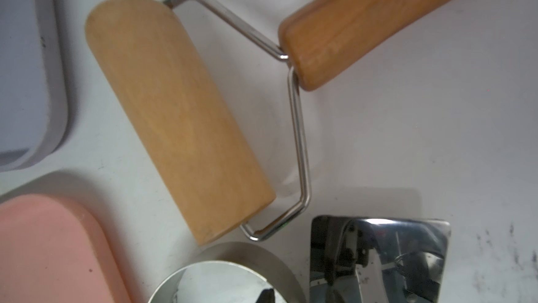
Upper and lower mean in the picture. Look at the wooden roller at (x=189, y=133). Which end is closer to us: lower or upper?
lower
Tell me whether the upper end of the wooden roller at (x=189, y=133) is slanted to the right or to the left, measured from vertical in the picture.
left
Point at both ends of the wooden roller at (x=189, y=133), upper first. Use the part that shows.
(x=108, y=0) and (x=243, y=221)
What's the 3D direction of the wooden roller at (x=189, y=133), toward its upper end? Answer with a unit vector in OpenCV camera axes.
(-0.53, -0.83, 0.17)
